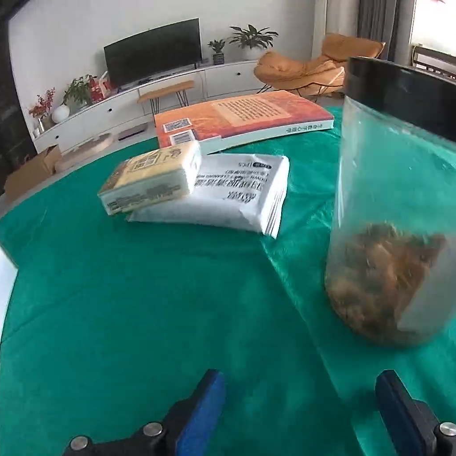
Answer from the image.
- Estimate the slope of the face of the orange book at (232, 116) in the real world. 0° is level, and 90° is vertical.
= 7°
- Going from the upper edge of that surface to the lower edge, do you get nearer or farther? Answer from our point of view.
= nearer
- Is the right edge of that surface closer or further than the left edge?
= closer
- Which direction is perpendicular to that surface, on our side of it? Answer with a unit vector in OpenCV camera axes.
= (-0.14, -0.71, -0.69)
